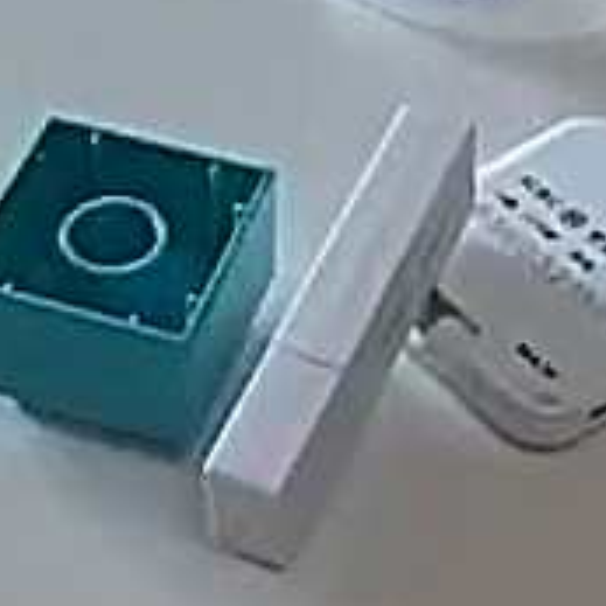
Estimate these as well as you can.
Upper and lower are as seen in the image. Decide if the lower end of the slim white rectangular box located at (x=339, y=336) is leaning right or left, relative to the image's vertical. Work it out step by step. Ends: lower (x=230, y=555); upper (x=450, y=117)
Result: left
